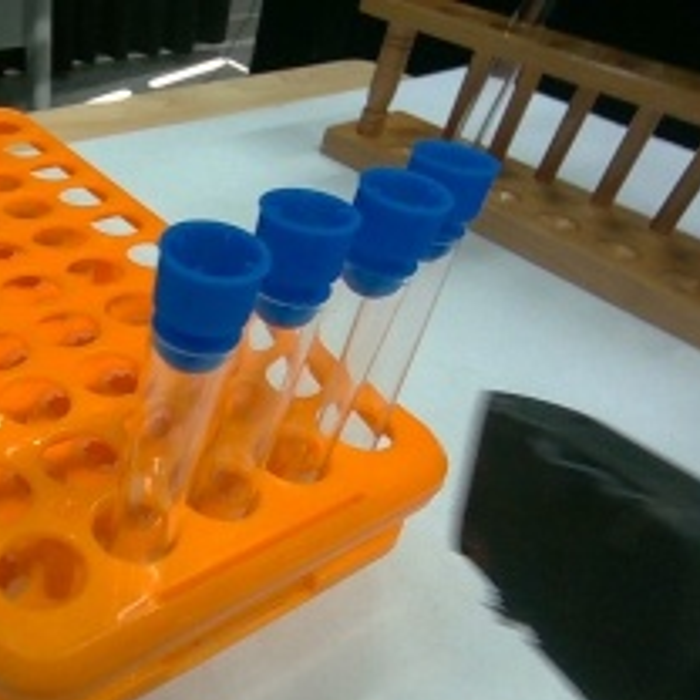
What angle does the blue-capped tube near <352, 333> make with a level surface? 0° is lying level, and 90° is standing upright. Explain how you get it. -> Ends: upper <417, 173>; lower <292, 481>
Axis, lower to upper (right, down, forward): x=0.29, y=-0.75, z=-0.60
Up: x=0.27, y=-0.78, z=-0.56
Result: 87 degrees
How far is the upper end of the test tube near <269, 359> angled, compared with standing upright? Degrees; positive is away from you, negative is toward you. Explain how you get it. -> Ends: upper <325, 193>; lower <215, 517>
Axis, lower to upper (right, down, forward): x=0.30, y=-0.73, z=-0.61
Up: x=0.27, y=-0.78, z=-0.56
Result: -4
